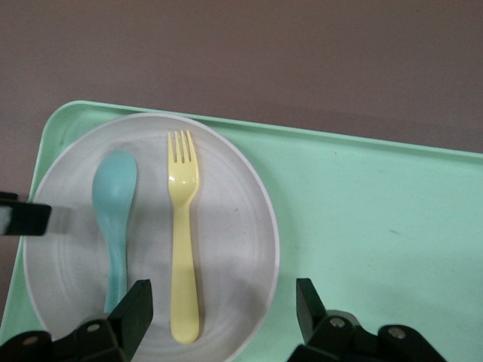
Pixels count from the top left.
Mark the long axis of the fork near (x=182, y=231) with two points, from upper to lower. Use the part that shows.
(x=181, y=130) and (x=184, y=343)
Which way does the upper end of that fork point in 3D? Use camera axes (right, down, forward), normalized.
x=-0.03, y=-1.00, z=0.09
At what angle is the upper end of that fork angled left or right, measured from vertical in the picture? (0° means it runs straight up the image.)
left by 1 degree
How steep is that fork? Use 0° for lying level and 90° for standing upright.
0 degrees
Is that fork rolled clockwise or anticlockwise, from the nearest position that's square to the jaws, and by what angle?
anticlockwise by 1 degree
